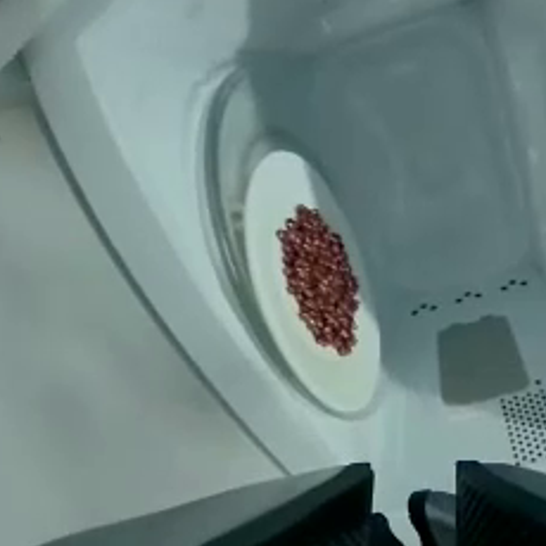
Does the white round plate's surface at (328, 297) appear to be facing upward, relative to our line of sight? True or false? True
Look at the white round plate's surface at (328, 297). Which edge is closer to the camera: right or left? The left edge
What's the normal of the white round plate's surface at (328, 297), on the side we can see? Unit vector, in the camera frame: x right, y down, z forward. [0.76, -0.23, -0.60]
